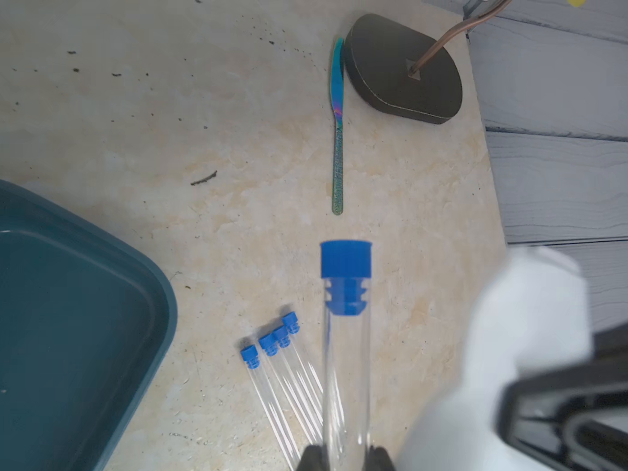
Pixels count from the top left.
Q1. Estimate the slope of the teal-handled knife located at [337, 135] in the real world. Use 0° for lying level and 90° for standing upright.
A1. 1°

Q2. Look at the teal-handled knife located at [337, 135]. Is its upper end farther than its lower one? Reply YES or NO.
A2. YES

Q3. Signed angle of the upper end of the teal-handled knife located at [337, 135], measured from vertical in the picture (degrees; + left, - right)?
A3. 1

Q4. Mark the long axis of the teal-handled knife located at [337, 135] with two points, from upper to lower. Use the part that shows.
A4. [336, 37] and [338, 215]

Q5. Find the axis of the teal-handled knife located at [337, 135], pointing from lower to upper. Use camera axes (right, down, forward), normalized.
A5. x=0.00, y=-0.98, z=0.22

